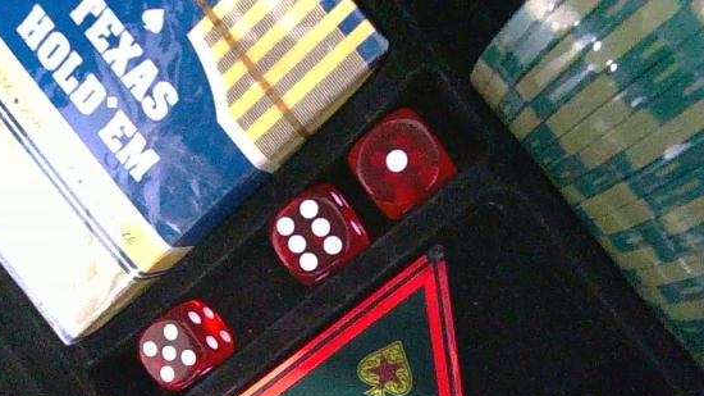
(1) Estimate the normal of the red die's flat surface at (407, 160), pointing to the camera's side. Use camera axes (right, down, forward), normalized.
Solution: [-0.23, 0.05, -0.97]
